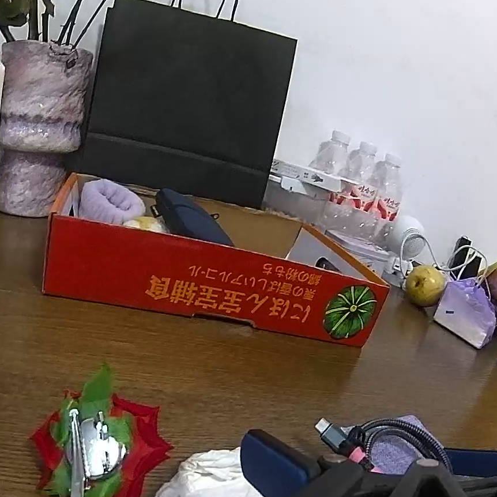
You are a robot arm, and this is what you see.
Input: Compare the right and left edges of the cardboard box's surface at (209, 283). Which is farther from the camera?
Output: The right edge.
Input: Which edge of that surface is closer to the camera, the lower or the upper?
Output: The upper edge.
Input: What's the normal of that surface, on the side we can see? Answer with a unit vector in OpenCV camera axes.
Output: x=0.27, y=0.36, z=-0.89
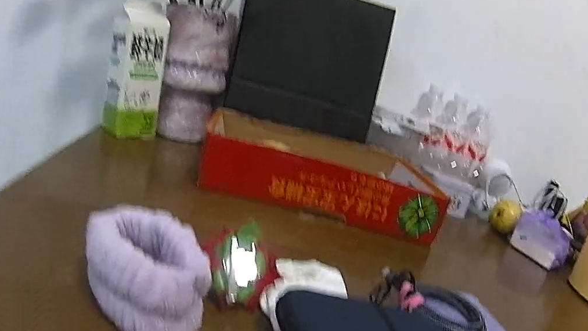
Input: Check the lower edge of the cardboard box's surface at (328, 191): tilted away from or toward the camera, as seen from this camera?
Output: Away from the camera.
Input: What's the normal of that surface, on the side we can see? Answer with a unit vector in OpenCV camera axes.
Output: x=0.08, y=0.28, z=-0.96
